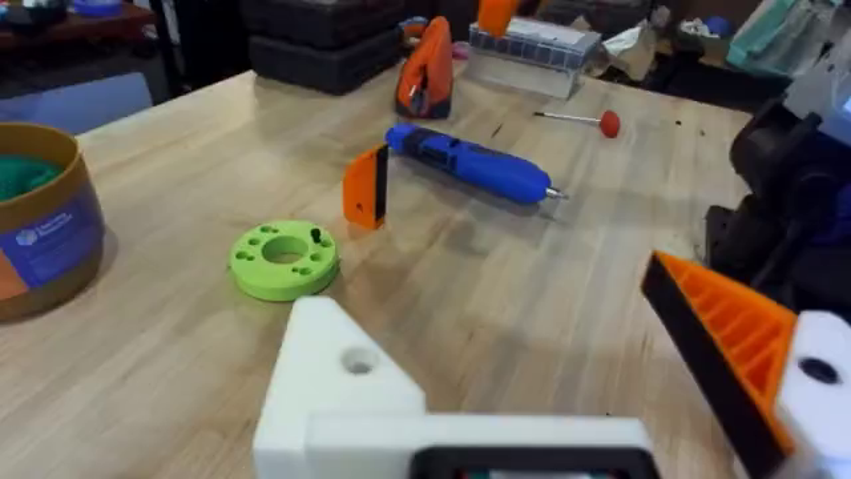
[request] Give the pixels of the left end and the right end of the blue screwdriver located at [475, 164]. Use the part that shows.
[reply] [387, 130] and [565, 198]
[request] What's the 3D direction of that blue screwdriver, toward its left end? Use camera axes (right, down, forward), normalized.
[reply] x=-0.82, y=-0.40, z=0.42
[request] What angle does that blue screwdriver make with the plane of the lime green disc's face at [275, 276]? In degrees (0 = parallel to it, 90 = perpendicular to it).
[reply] 1°.
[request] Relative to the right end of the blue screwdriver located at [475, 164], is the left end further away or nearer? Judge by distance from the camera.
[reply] Further away.
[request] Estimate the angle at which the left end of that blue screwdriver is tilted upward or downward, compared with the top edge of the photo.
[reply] 21° up.
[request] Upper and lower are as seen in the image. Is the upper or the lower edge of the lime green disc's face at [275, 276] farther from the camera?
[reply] Upper.
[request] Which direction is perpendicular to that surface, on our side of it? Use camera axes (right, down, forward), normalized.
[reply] x=0.08, y=-0.78, z=-0.62
